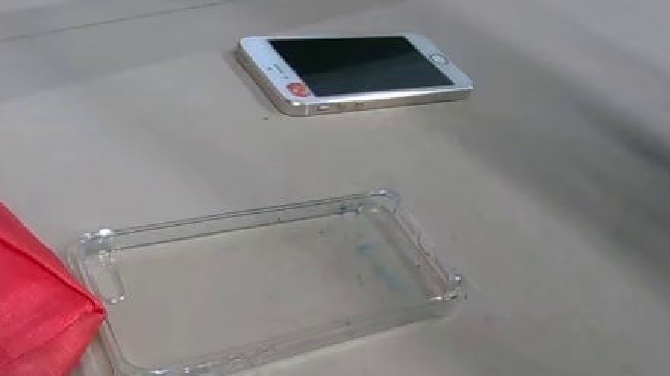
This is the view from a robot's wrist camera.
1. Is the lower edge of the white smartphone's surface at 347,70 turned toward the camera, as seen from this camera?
Yes.
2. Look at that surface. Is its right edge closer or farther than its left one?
Farther.
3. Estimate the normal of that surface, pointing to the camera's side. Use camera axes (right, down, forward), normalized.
(0.22, -0.79, -0.58)
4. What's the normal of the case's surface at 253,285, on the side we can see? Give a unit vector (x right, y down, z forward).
(0.24, -0.79, -0.57)
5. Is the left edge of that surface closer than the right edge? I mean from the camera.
Yes.
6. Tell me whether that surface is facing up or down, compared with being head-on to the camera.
Up.
